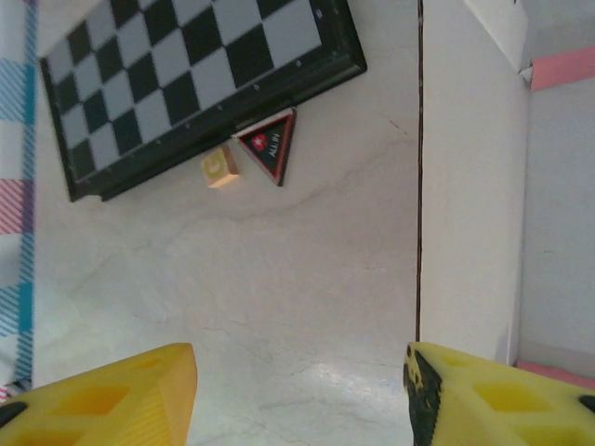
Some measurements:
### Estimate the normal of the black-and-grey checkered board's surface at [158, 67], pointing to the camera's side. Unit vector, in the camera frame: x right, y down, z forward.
x=-0.47, y=0.07, z=-0.88

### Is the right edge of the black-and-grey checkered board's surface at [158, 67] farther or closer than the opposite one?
closer

